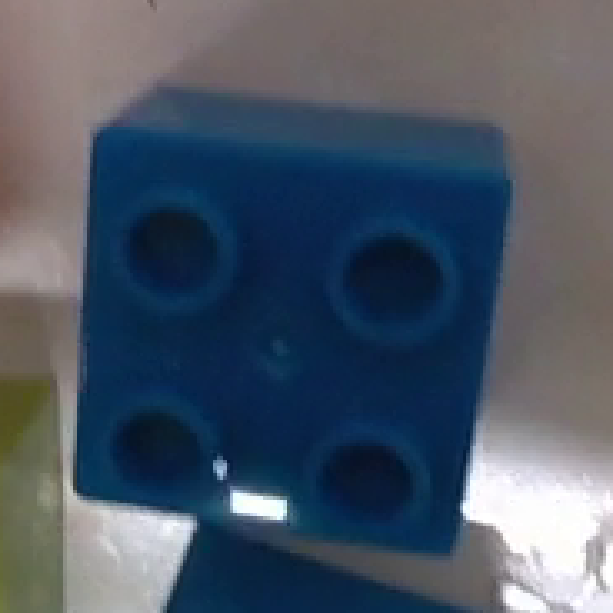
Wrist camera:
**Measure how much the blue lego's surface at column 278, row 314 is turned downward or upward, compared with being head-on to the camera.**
17° down

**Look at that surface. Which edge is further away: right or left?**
Left

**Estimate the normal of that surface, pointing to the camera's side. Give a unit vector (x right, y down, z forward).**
x=-0.14, y=0.28, z=-0.95

